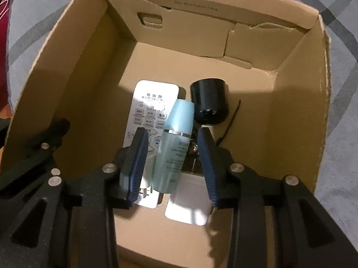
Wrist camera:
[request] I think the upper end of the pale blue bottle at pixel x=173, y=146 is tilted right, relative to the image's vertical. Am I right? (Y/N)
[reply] Y
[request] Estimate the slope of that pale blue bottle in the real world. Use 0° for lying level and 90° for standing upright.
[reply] 3°
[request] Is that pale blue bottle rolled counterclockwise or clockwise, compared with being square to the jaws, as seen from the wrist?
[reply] Clockwise
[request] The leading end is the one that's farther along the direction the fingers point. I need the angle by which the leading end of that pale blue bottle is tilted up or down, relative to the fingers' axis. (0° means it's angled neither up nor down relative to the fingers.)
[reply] Up by 56°
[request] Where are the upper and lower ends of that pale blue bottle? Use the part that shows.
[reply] x=185, y=98 and x=162, y=193
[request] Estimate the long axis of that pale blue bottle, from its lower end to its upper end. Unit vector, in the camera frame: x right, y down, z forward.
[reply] x=0.23, y=-0.97, z=0.07
